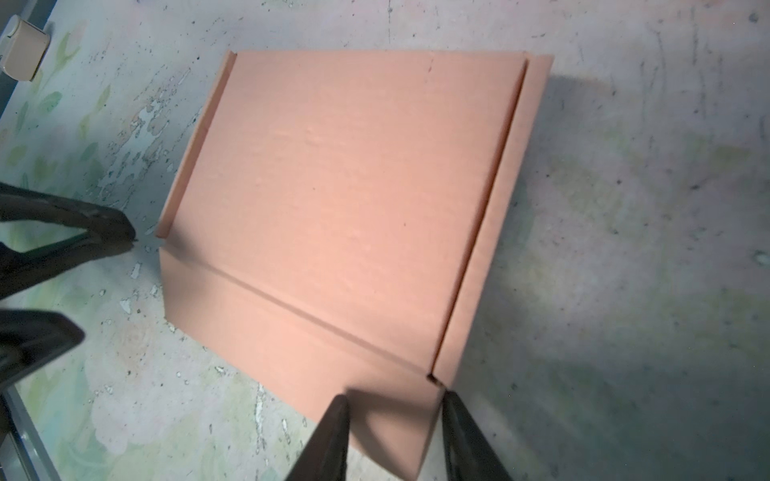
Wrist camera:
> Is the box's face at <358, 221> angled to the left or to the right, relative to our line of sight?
Left
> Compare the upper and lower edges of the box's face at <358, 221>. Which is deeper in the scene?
Upper
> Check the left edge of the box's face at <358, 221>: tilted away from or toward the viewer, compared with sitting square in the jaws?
Away
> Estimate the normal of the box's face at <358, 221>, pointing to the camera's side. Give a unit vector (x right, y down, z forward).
(-0.37, -0.22, -0.90)
